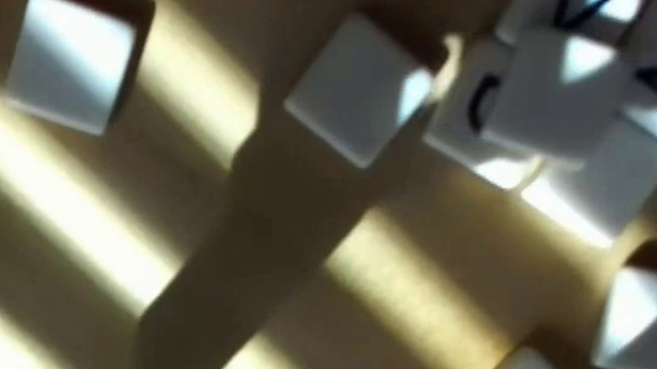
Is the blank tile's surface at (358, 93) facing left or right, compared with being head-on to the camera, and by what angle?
7° right
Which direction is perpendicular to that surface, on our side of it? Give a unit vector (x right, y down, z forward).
x=0.10, y=0.06, z=-0.99
